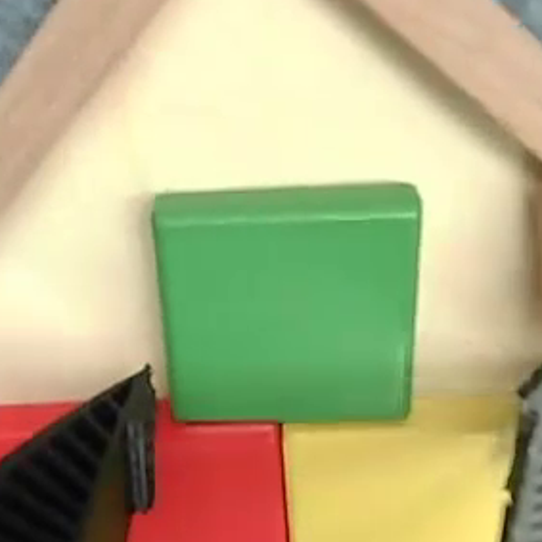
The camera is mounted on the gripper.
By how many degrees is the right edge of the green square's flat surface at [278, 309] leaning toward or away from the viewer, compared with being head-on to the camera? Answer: 2° away
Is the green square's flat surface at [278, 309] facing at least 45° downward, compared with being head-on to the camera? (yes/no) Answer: No
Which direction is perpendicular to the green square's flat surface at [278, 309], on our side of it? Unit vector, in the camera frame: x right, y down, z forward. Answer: x=0.02, y=0.47, z=-0.88
